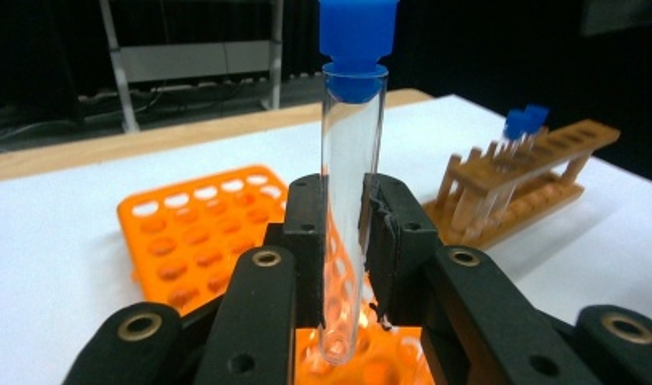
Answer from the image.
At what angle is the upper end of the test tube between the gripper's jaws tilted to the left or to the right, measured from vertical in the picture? Right by 3°.
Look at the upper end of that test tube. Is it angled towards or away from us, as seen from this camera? Towards.
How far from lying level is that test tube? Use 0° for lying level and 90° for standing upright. 80°.
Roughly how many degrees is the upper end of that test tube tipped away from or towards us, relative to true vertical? Away by 6°.
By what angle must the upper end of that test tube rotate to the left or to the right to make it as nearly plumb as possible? Turn it right by 7°.
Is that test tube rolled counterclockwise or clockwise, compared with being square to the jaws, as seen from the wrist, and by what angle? 0°.
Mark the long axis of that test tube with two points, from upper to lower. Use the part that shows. (x=353, y=63) and (x=338, y=365)
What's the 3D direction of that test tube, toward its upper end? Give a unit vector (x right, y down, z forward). (0.02, -0.88, -0.48)
